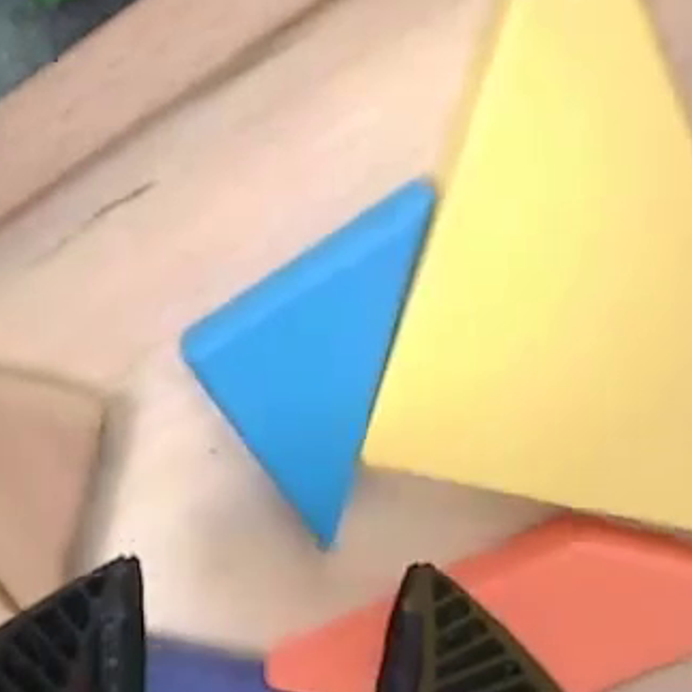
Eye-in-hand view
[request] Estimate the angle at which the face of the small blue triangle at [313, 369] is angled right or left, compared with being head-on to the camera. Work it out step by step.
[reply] Normal (right, down, forward): (0.12, 0.36, -0.93)
Result: right by 5°
